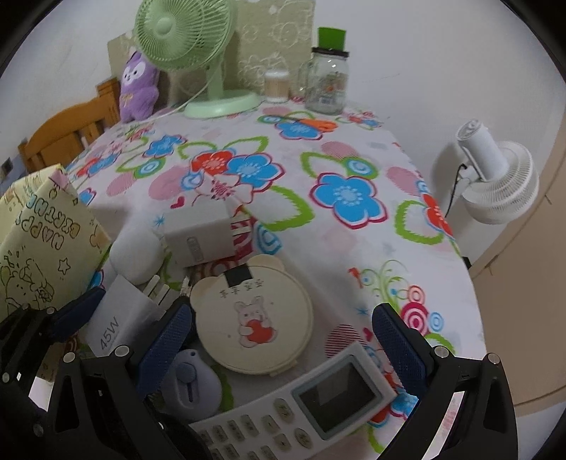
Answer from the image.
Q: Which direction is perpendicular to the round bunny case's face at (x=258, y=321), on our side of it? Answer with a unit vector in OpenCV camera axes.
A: x=0.02, y=-0.64, z=-0.76
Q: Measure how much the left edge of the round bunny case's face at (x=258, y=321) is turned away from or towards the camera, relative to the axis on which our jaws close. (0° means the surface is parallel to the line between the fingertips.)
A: 0°
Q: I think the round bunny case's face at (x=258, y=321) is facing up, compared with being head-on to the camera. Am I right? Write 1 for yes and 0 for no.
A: 1
